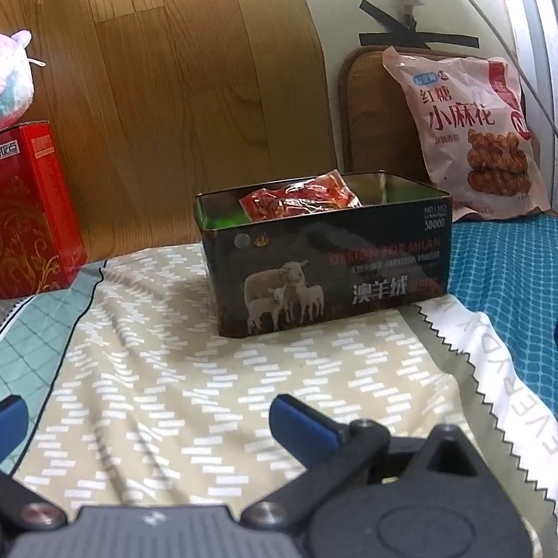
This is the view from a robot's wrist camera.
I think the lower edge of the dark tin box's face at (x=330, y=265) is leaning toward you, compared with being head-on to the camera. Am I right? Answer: no
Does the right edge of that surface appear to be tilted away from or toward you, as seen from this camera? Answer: away from me
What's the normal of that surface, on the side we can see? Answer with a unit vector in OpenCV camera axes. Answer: x=0.25, y=0.39, z=-0.88
